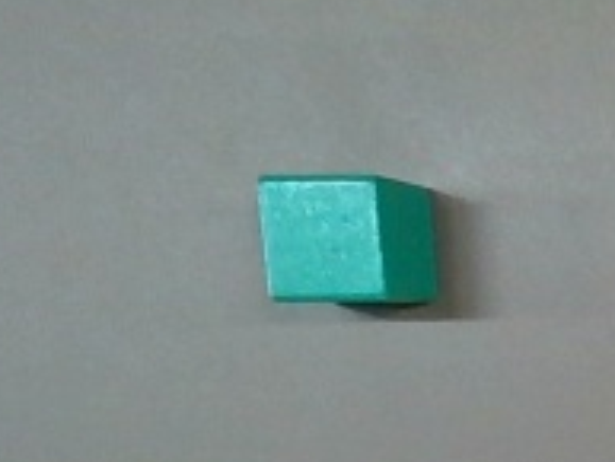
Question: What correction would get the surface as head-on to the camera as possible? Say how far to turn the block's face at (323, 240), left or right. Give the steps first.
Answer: Normal (right, down, forward): [-0.48, -0.04, -0.88]
Result: turn it 28 deg right

